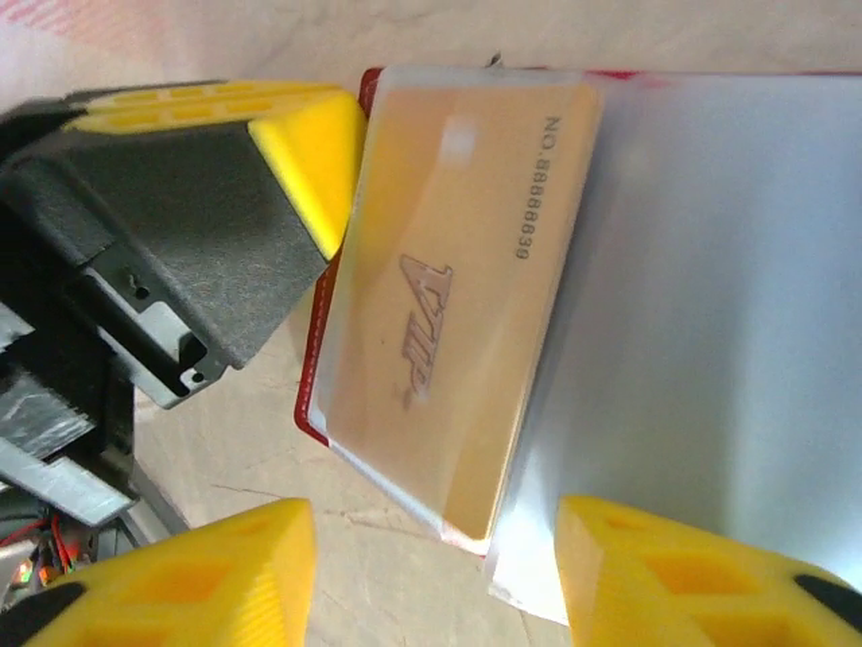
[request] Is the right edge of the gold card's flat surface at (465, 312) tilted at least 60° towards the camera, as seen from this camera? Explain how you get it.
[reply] Normal (right, down, forward): (-0.69, 0.01, -0.72)
Result: no
